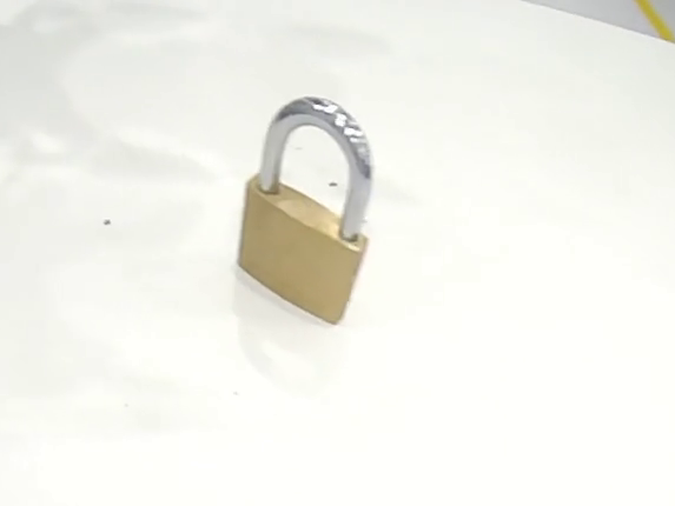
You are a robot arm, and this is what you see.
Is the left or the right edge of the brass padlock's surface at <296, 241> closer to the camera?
The right edge
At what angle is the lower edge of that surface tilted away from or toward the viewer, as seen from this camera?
26° away from the viewer
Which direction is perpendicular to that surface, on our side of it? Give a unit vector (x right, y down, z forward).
(-0.44, 0.39, -0.81)
